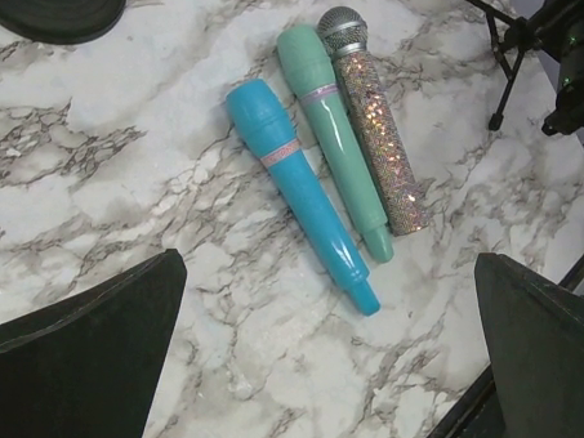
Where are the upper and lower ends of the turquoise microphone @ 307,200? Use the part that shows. 241,85 and 373,313
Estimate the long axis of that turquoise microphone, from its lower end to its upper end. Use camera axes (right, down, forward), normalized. (-0.50, -0.85, -0.17)
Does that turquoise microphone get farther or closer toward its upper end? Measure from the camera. closer
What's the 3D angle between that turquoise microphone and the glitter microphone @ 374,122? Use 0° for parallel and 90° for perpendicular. 12 deg
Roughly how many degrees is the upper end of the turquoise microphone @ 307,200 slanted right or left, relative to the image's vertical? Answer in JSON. {"direction": "left", "degrees": 30}
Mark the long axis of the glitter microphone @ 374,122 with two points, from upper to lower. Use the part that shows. 333,8 and 413,231
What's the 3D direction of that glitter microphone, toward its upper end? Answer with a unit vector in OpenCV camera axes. (-0.35, -0.94, -0.05)
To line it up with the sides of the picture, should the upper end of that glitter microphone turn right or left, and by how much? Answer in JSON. {"turn": "right", "degrees": 20}
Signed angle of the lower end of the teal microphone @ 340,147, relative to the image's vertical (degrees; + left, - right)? -23
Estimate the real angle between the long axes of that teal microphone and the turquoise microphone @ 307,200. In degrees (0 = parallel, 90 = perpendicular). 8 deg
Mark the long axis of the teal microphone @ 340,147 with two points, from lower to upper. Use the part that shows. 387,261 and 290,28
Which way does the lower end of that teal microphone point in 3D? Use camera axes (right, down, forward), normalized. (0.39, 0.91, 0.09)
